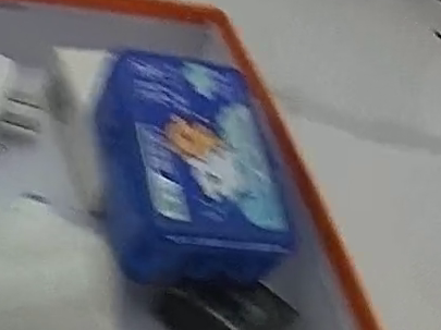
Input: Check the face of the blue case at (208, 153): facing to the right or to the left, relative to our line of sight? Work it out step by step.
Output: Normal (right, down, forward): [0.41, -0.62, -0.67]
Result: right
